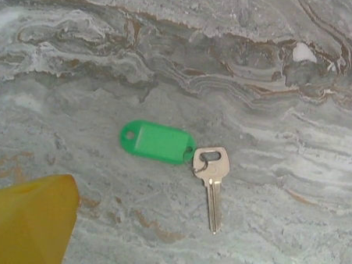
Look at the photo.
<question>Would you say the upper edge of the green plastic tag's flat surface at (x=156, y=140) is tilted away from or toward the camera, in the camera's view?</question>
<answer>Away from the camera</answer>
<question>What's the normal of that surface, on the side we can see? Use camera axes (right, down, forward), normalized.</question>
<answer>(0.06, -0.17, -0.98)</answer>
